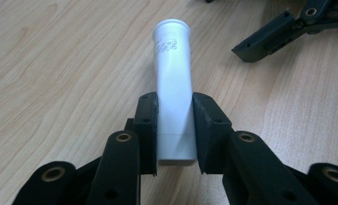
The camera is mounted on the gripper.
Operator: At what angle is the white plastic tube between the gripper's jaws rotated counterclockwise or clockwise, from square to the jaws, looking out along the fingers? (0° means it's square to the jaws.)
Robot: Counterclockwise by 1 degree.
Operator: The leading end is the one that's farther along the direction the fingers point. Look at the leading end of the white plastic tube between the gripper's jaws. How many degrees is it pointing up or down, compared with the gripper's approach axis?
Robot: Up by 54 degrees.
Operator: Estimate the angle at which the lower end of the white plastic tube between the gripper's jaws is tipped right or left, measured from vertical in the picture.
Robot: Right by 3 degrees.
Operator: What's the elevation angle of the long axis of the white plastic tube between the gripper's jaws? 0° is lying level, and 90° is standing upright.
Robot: 9 degrees.
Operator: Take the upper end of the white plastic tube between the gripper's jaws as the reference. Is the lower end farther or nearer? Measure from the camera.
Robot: Nearer.
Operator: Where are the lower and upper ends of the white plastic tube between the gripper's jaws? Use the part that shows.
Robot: (178, 165) and (171, 19)
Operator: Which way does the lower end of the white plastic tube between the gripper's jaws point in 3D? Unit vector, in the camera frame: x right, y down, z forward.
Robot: [0.03, 0.95, -0.32]
